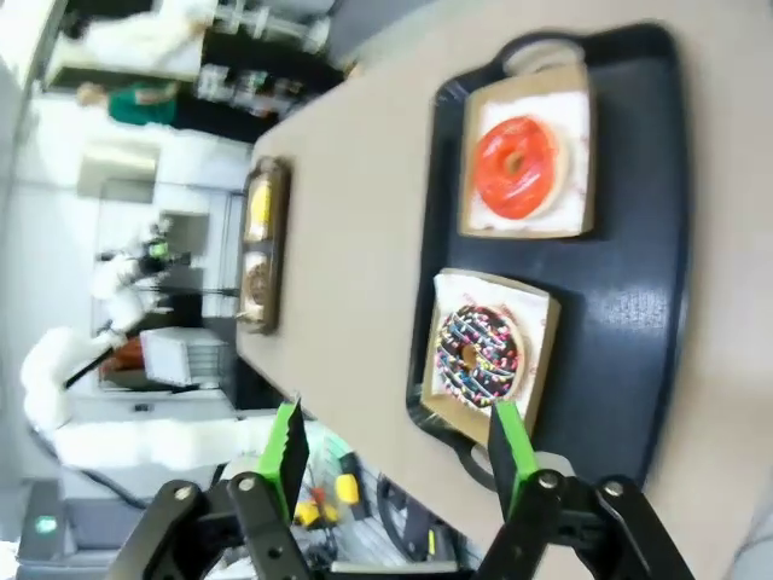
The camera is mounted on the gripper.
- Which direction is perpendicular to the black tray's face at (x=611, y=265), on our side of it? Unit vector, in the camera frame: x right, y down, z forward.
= x=-0.82, y=-0.04, z=-0.58
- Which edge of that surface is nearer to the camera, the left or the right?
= right
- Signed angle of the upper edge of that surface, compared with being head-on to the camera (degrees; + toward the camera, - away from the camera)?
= -6
